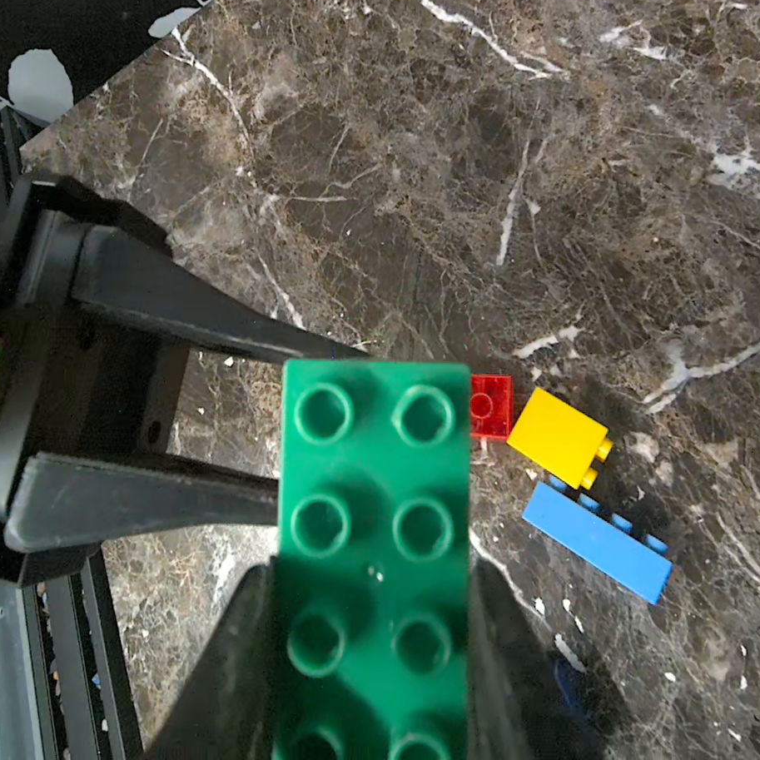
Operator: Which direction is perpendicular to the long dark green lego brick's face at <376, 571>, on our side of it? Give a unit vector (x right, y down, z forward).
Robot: [0.05, -0.09, -0.99]
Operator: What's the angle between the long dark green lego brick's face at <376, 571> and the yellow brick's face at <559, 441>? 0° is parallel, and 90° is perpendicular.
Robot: 21 deg
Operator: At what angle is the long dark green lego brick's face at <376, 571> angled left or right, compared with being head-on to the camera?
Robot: Right by 2 deg
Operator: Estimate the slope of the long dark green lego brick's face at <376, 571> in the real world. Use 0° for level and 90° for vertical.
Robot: 21 deg
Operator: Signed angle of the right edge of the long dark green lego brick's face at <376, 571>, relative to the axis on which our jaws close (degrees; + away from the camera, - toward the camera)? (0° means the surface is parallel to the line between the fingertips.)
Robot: 1
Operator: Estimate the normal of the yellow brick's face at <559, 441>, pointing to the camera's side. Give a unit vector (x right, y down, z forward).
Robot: [-0.30, -0.18, -0.94]
